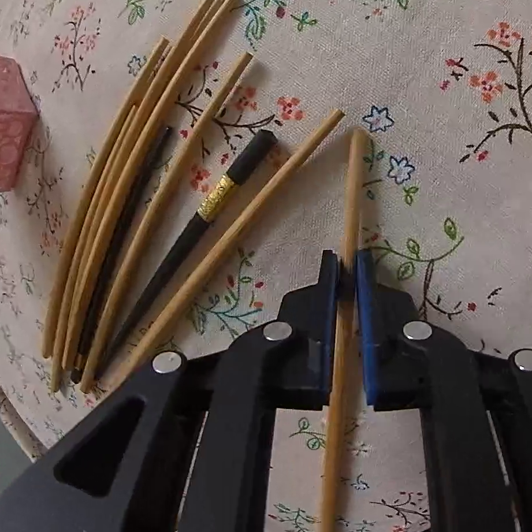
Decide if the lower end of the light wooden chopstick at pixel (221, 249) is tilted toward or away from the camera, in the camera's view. away
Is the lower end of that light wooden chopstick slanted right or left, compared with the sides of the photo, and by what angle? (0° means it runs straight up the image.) left by 39 degrees
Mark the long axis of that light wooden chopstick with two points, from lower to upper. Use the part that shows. (113, 391) and (340, 110)
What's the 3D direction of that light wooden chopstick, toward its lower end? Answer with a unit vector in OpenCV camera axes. x=-0.59, y=0.65, z=0.48
